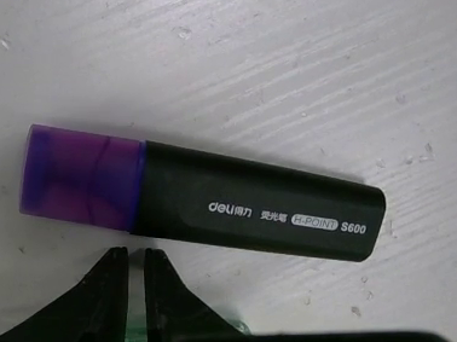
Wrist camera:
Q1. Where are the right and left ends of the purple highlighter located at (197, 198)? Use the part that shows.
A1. (380, 231) and (23, 167)

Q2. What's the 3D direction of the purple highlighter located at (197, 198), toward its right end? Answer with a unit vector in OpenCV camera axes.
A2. (0.95, 0.18, 0.26)

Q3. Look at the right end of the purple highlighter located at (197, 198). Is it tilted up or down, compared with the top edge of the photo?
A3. Down

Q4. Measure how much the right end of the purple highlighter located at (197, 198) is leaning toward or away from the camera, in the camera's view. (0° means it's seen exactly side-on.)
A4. 14 degrees away

